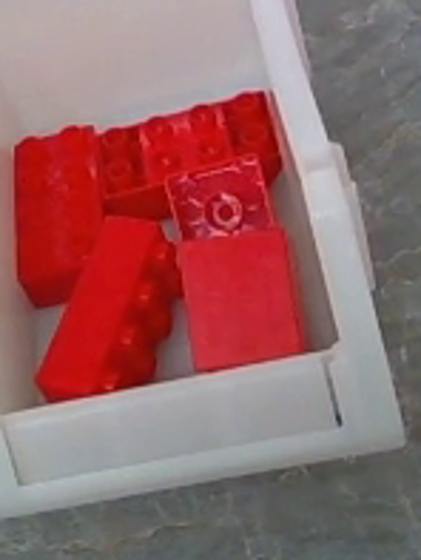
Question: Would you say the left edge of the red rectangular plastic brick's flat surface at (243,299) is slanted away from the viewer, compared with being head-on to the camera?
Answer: Yes.

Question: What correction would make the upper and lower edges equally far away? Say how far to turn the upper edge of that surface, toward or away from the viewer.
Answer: Turn it toward the viewer by 7 degrees.

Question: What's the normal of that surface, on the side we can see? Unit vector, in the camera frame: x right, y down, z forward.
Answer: [-0.18, -0.14, -0.97]

